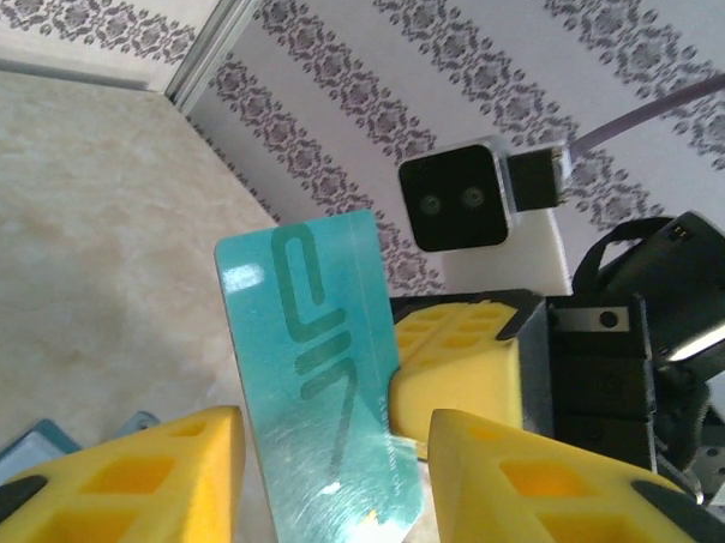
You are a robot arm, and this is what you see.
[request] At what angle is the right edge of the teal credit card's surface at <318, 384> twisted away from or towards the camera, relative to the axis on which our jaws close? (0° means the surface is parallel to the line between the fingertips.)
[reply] 51° away from the camera.
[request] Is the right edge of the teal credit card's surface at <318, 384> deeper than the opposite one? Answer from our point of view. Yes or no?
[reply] Yes.
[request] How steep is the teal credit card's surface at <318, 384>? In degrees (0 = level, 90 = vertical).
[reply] 36°.
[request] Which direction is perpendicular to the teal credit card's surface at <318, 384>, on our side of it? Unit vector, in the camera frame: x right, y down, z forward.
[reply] x=0.81, y=-0.05, z=-0.58
